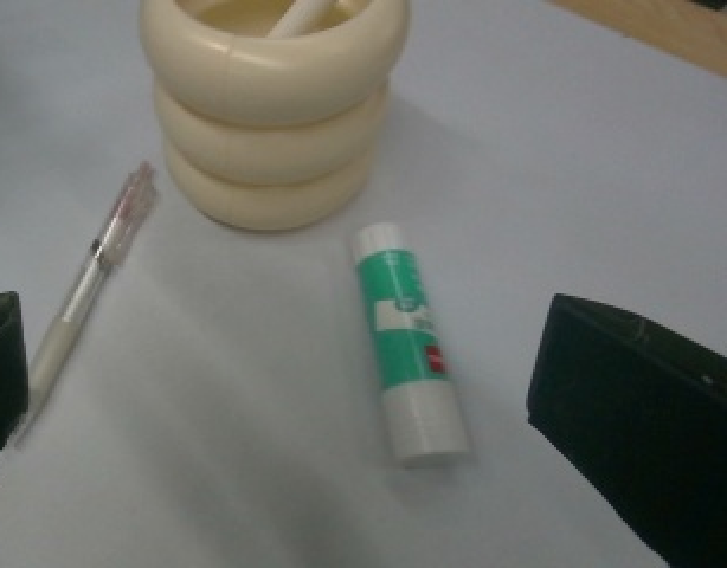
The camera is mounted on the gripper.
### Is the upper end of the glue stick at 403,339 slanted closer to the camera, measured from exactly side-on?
no

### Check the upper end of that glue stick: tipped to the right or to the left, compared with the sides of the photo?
left

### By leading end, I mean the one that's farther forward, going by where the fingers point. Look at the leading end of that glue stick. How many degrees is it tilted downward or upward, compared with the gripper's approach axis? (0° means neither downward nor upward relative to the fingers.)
up by 42 degrees

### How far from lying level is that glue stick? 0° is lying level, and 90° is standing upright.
0 degrees

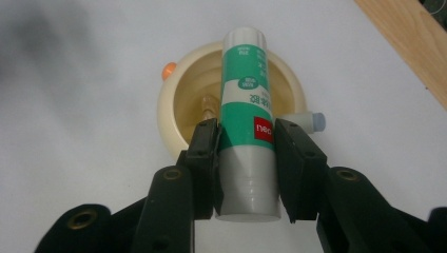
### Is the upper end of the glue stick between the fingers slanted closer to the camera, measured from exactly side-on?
no

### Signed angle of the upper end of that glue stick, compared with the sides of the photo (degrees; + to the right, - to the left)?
-2

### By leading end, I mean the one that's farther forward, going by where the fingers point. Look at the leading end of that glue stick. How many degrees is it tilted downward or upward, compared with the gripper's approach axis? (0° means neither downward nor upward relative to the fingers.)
up by 49 degrees

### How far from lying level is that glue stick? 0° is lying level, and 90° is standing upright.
11 degrees

